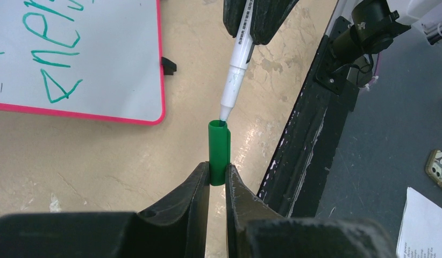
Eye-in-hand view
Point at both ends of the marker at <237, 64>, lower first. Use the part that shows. <224, 121> and <253, 0>
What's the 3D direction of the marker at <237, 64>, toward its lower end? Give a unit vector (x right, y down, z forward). x=-0.21, y=0.91, z=0.36
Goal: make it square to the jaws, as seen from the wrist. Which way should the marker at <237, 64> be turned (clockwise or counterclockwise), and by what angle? turn it CCW by 14 degrees
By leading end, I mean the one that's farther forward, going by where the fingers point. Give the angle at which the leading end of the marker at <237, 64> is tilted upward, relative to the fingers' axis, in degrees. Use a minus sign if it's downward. 63
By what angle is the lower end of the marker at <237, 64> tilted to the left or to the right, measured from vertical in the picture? left by 13 degrees
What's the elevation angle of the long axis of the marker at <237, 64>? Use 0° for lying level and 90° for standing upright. 38 degrees
